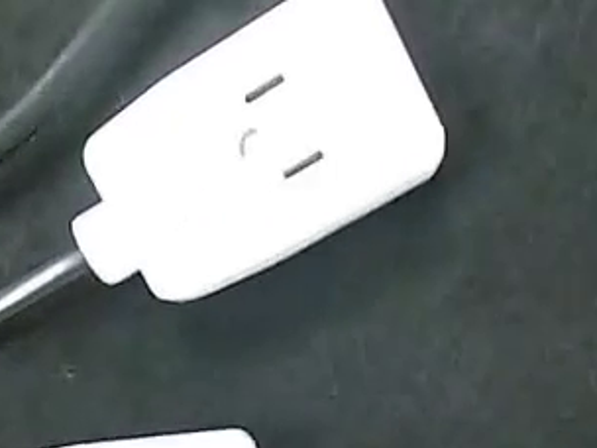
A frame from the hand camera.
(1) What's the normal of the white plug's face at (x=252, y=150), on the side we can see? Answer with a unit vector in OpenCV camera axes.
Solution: x=-0.13, y=-0.02, z=-0.99
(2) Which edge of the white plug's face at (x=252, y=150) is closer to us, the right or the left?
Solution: the right edge
